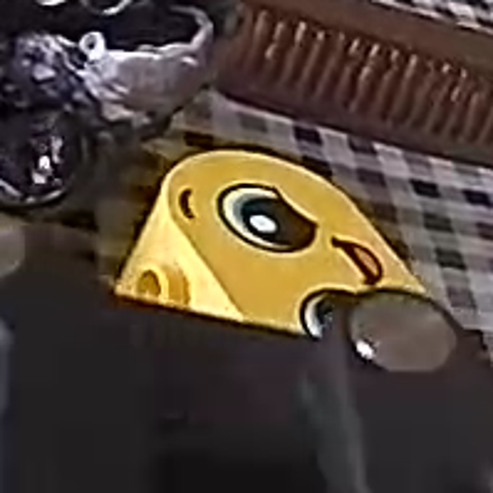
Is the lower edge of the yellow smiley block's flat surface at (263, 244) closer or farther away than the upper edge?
closer

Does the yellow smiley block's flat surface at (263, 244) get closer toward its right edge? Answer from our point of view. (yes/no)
no

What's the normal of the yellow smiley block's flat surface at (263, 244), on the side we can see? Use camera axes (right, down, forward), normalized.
[0.37, -0.76, -0.53]

